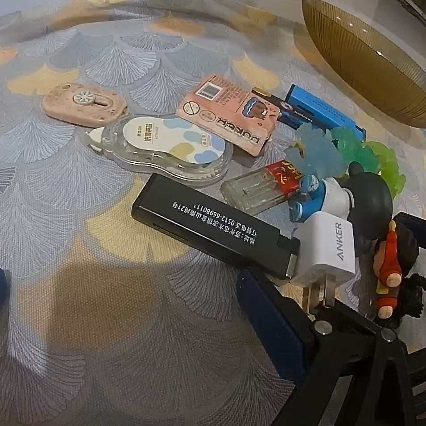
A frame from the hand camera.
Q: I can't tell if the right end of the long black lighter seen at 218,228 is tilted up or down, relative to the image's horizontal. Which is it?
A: down
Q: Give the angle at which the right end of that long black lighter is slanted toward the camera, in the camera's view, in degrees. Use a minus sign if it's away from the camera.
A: -7
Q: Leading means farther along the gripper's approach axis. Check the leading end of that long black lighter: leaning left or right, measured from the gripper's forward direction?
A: left
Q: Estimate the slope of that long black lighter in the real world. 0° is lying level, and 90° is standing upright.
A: 0 degrees
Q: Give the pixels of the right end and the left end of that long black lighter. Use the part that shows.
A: 297,265 and 138,192
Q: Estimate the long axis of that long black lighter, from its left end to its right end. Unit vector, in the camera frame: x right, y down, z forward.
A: [0.91, 0.41, 0.06]
